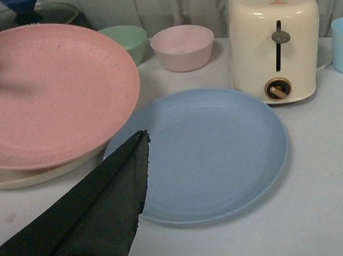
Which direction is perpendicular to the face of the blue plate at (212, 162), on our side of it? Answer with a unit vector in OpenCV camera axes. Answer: (-0.16, -0.73, -0.66)
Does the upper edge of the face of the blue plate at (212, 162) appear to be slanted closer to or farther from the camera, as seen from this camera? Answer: farther
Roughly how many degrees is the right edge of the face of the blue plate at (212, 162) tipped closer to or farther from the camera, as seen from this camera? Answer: closer by 7 degrees
